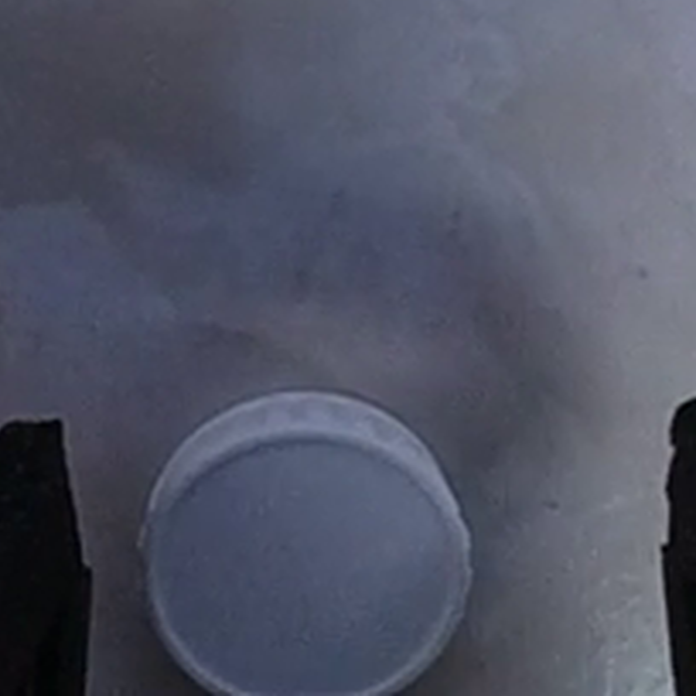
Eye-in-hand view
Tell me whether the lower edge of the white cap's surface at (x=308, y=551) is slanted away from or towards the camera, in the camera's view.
Away
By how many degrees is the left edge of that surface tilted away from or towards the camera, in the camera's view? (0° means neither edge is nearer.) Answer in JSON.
{"direction": "towards", "degrees": 5}
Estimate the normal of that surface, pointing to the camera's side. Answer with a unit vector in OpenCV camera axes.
x=0.12, y=0.13, z=-0.98
